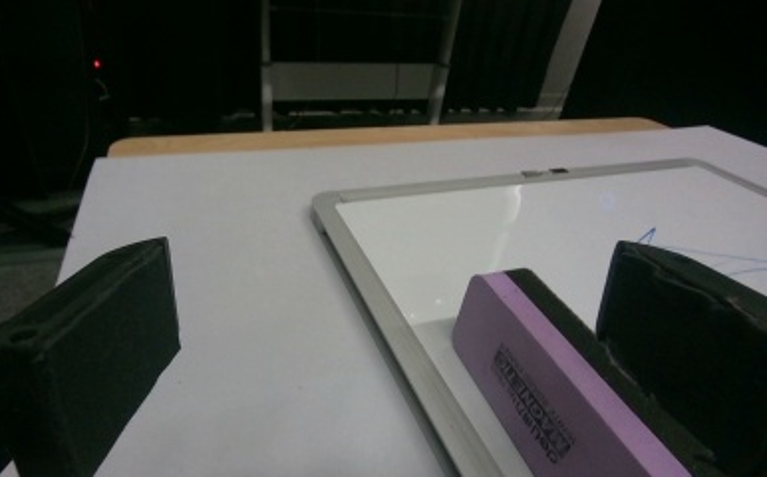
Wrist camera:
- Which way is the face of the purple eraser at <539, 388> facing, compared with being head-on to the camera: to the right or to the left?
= to the left
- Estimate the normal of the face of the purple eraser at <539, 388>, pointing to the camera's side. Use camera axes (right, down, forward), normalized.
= x=-0.93, y=0.07, z=-0.37
